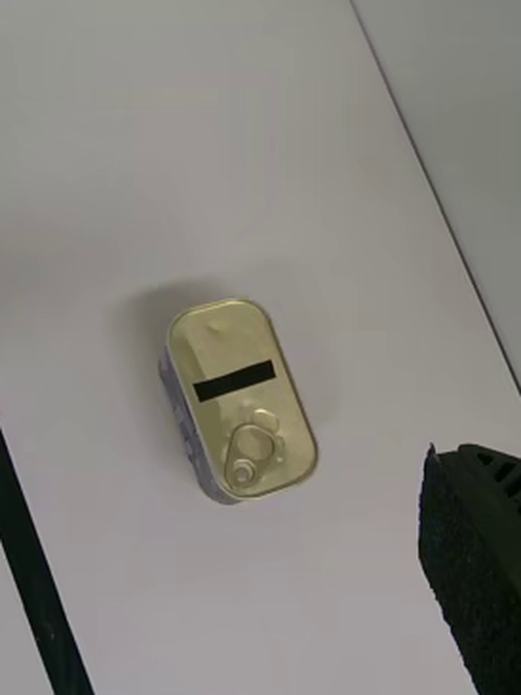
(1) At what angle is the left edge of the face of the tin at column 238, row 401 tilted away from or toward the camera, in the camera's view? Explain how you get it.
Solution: Normal (right, down, forward): [0.25, -0.29, -0.92]
Result: 13° toward the camera
